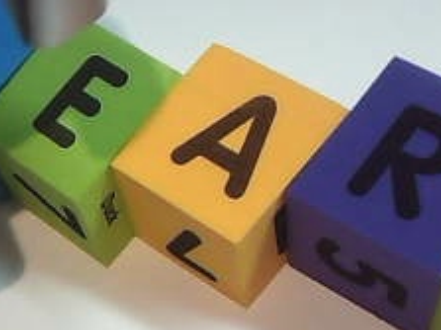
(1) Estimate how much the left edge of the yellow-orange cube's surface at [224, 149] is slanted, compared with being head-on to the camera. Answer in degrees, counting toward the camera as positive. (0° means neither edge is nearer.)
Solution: -7
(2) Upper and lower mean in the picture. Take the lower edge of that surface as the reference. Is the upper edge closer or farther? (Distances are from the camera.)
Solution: farther
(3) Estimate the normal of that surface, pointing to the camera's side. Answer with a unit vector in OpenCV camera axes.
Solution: (-0.11, -0.47, -0.87)
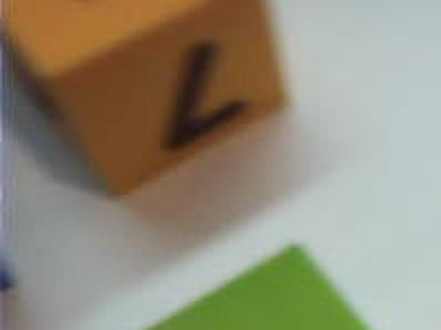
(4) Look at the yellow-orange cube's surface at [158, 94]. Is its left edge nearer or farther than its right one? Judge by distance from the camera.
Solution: nearer
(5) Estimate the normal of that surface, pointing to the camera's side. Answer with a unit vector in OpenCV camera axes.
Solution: (0.53, 0.70, -0.47)
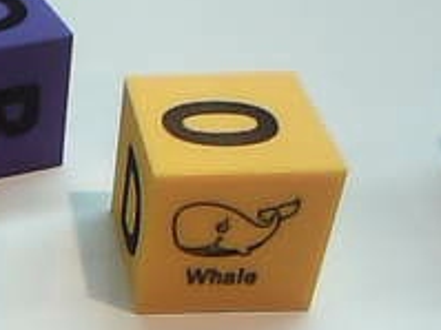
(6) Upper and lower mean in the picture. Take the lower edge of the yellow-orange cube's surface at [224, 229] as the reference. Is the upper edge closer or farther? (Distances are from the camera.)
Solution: closer
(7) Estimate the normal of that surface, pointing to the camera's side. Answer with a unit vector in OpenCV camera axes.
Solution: (0.15, 0.58, -0.80)
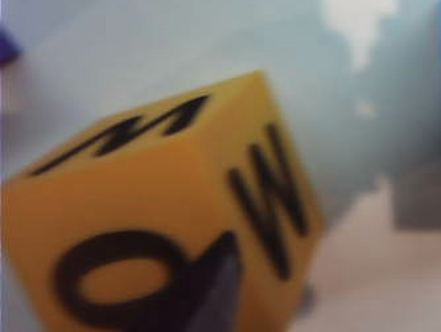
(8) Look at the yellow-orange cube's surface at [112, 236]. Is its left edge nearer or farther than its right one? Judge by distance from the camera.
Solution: farther
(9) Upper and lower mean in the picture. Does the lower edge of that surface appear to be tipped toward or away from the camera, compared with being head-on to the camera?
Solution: away
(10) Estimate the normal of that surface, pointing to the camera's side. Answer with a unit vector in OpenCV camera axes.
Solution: (-0.33, 0.41, -0.85)
